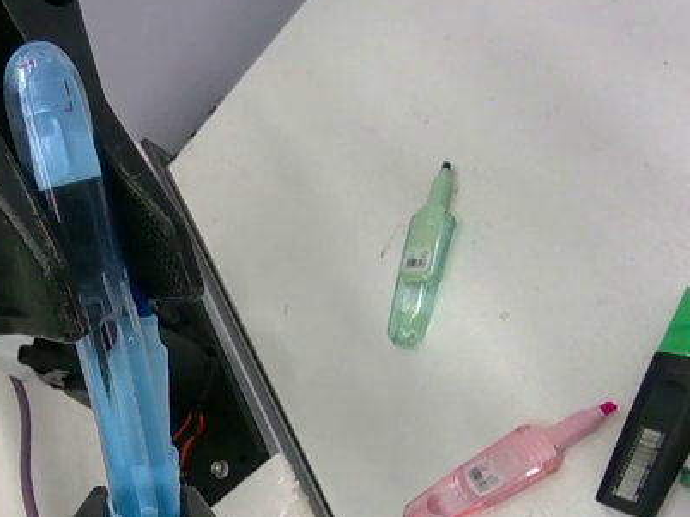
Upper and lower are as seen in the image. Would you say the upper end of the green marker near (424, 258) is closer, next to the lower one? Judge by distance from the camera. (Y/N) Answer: N
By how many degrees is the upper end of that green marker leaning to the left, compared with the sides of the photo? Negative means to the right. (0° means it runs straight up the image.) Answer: -14
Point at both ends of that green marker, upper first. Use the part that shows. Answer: (447, 163) and (402, 346)
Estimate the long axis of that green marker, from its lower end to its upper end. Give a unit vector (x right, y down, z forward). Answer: (0.21, -0.93, 0.30)
